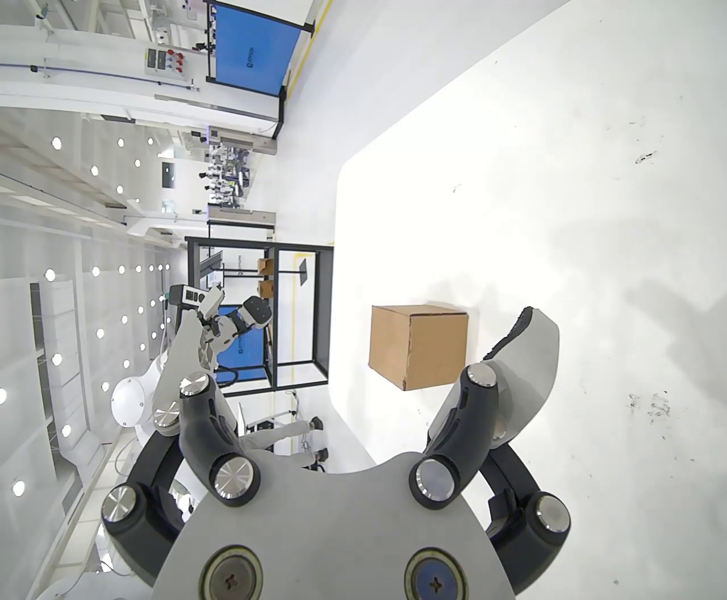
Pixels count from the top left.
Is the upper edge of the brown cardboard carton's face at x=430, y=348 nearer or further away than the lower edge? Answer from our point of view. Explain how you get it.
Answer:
Normal (right, down, forward): [0.36, 0.12, -0.93]
Result: nearer
